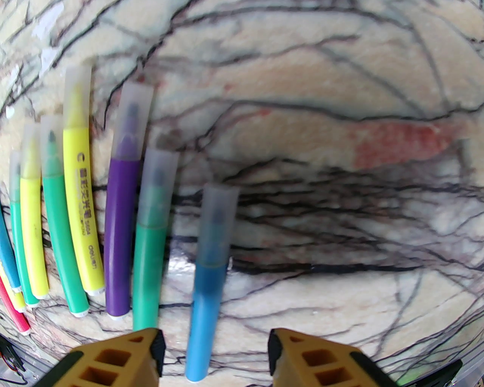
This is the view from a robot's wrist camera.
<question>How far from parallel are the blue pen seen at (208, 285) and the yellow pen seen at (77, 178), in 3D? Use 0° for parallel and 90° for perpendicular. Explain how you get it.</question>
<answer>Ends: upper (221, 185); lower (196, 382)
Axis, lower to upper (right, down, forward): [0.14, -0.97, -0.19]
Other ends: upper (80, 61); lower (97, 294)
Other axis, lower to upper: [-0.02, -0.99, -0.15]
Result: 9°</answer>
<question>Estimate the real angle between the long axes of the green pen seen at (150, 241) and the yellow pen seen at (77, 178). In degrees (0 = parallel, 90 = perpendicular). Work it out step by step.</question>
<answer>Ends: upper (162, 149); lower (144, 332)
Axis, lower to upper (right, down, forward): [0.20, -0.96, -0.18]
Other ends: upper (80, 61); lower (97, 294)
Other axis, lower to upper: [-0.02, -0.99, -0.15]
Result: 13°</answer>
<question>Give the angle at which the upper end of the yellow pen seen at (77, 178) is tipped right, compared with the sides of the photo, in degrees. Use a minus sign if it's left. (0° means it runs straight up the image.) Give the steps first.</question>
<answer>Ends: upper (80, 61); lower (97, 294)
Result: -4</answer>
